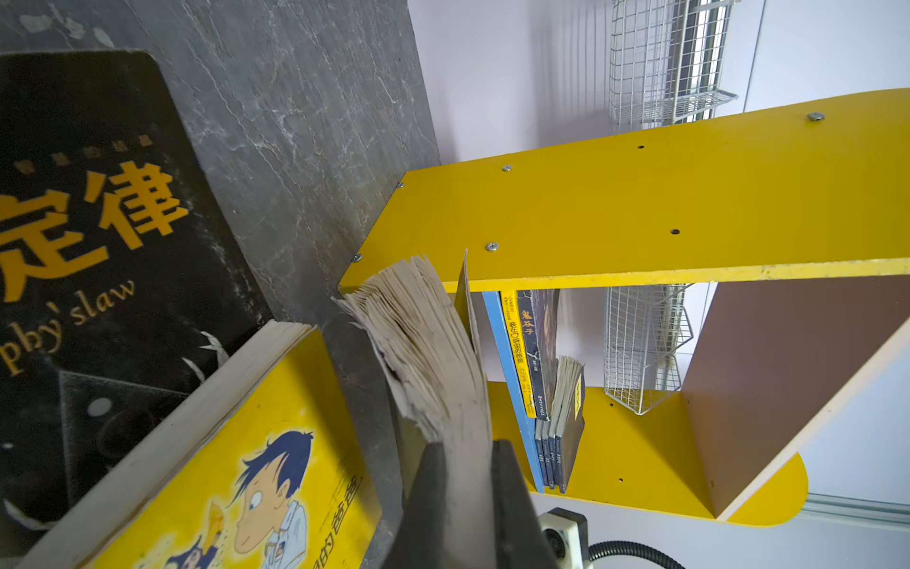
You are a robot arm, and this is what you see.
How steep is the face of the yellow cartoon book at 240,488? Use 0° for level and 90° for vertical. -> 11°
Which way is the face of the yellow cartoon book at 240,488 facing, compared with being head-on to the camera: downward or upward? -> down
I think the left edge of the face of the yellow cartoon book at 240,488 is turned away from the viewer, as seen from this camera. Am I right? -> no
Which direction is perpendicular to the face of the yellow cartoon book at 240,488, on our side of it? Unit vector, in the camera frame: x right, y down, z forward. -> (0.93, 0.15, -0.33)
